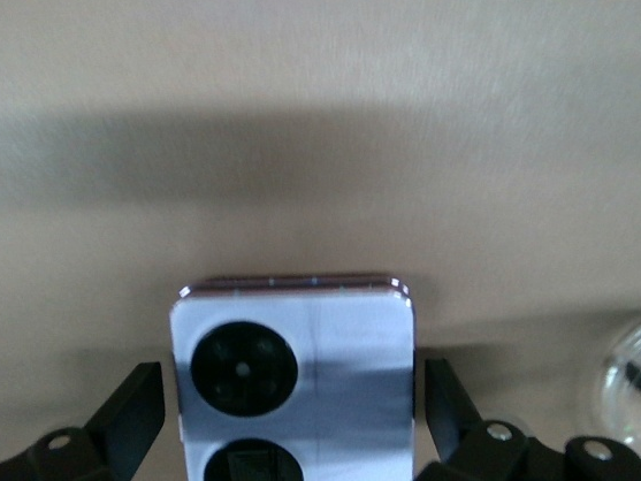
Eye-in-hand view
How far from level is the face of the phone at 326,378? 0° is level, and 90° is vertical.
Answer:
2°.
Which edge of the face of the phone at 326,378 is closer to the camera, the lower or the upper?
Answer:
Upper.
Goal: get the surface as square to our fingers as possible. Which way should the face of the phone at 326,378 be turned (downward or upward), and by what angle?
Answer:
Turn it up by 4°.
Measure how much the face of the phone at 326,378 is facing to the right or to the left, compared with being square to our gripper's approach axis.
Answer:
0°.
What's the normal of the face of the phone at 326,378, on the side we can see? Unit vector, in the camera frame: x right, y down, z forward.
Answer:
(0.01, 0.26, -0.97)
